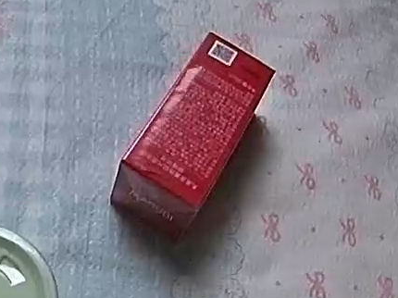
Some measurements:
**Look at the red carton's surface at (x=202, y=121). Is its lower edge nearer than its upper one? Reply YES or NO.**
YES

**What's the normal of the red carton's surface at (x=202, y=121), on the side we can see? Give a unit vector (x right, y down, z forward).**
[0.28, -0.49, -0.83]

